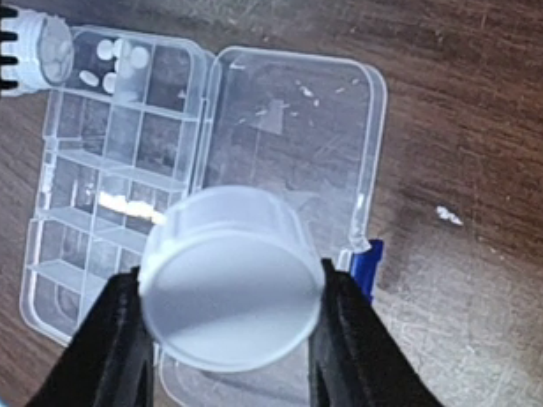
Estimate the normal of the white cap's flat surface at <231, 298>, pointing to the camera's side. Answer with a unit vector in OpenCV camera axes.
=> (0.09, 0.44, -0.89)
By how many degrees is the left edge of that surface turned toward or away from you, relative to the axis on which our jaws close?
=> 1 degree toward
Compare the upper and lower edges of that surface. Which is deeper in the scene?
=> lower
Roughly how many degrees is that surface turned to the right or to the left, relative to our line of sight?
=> 2 degrees right
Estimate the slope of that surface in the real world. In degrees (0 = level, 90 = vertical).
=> 35 degrees
